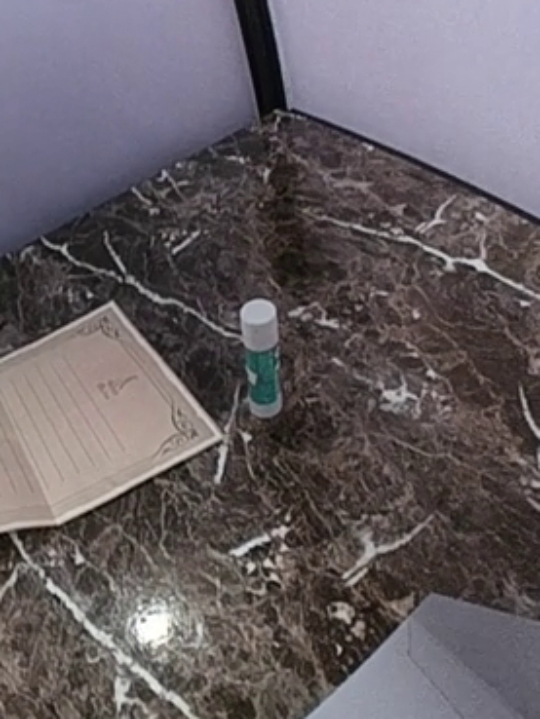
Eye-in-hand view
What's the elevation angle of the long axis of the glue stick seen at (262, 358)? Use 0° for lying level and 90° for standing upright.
88°.
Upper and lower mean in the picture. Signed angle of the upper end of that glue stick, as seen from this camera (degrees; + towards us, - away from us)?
44
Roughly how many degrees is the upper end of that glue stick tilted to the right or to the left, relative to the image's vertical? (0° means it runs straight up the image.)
5° left.
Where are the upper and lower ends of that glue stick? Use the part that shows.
(256, 299) and (267, 418)
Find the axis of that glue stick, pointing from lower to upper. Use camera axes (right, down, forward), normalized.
x=-0.07, y=-0.72, z=-0.69
